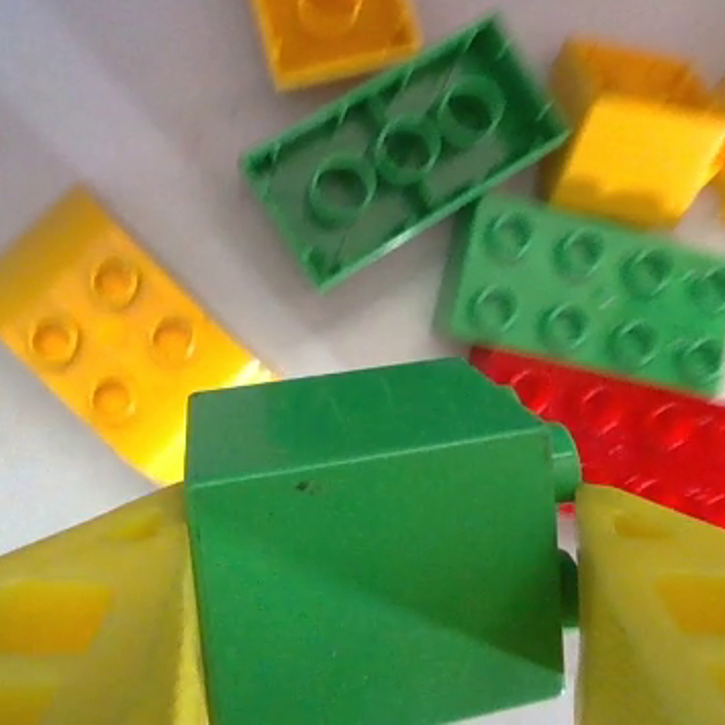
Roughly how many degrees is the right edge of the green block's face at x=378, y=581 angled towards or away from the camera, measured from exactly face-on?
Away by 10°
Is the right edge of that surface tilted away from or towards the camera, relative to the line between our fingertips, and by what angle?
Away by 10°
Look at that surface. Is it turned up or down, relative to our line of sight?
Down
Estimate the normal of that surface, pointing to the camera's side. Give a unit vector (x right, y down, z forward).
(0.14, 0.19, -0.97)
